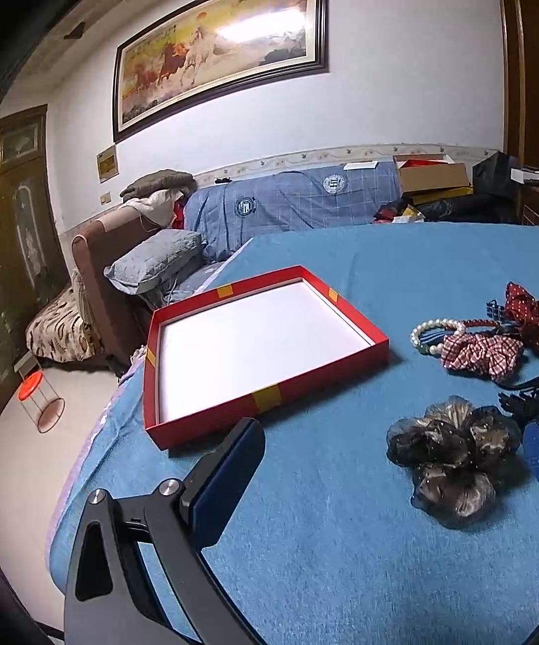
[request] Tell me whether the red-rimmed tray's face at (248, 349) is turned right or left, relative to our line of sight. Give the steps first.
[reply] Normal (right, down, forward): x=-0.21, y=-0.84, z=-0.50
Result: left
